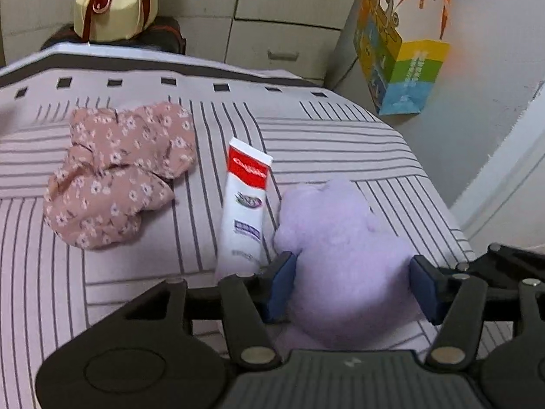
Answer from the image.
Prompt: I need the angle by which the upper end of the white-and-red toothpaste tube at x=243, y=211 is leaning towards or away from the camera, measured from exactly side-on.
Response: 51° away.

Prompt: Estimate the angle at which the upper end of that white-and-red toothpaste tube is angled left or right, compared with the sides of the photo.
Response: 6° right.

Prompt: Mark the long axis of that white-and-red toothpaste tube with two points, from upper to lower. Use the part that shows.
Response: x=252, y=140 and x=237, y=283

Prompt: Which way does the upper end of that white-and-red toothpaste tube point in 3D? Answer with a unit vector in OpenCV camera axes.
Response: (0.01, -0.64, 0.76)

